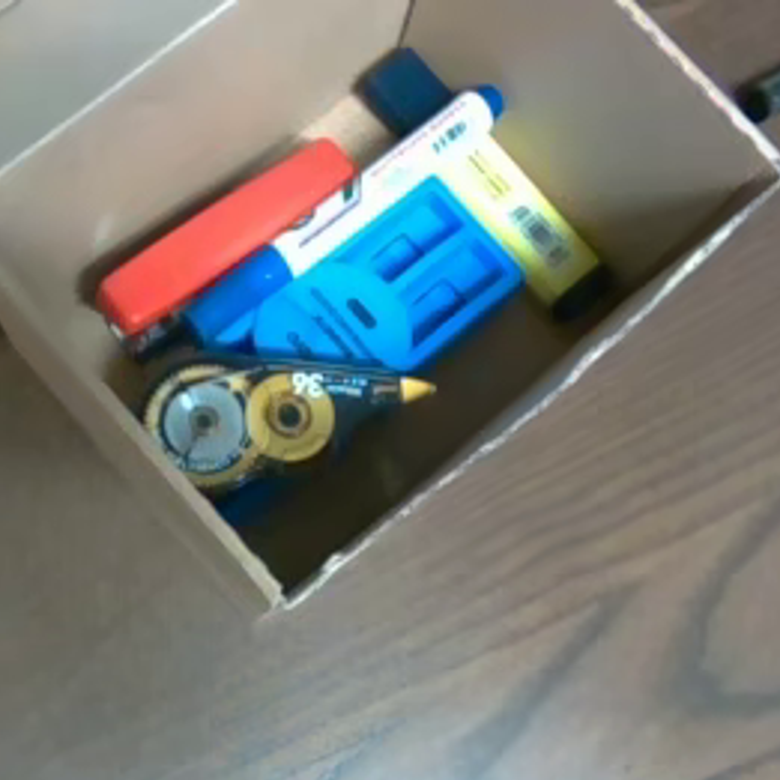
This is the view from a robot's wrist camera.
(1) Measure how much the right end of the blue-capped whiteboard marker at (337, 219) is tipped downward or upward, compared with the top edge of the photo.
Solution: up by 37 deg
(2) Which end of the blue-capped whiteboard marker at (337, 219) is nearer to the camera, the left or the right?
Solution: left
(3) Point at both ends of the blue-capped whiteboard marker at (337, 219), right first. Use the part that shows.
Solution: (502, 97) and (187, 330)
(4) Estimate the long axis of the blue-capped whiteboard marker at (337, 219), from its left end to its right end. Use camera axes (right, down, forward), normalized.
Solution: [0.70, -0.57, 0.44]
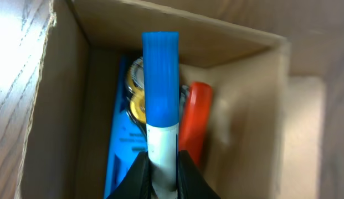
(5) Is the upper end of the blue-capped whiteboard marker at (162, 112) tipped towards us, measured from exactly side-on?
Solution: yes
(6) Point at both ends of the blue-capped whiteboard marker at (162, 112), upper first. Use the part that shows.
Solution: (162, 31) and (161, 198)
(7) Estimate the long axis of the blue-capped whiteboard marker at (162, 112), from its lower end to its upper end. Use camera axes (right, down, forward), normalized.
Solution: [0.02, -0.98, -0.22]
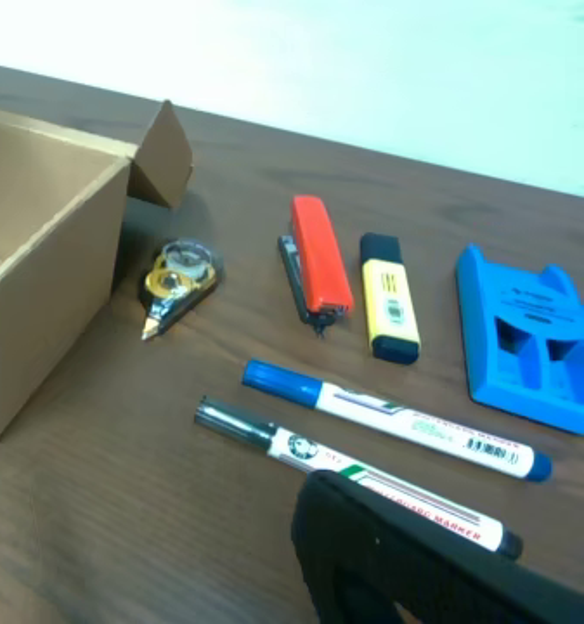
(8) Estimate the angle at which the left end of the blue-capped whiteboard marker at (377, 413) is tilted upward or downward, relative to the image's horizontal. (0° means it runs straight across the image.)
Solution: up by 18 deg
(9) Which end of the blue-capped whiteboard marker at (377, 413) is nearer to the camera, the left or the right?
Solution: left
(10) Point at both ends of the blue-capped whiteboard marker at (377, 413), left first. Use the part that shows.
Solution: (245, 370) and (551, 470)
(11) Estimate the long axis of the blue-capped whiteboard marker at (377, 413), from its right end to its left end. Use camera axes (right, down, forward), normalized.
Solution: [-0.95, -0.30, -0.09]
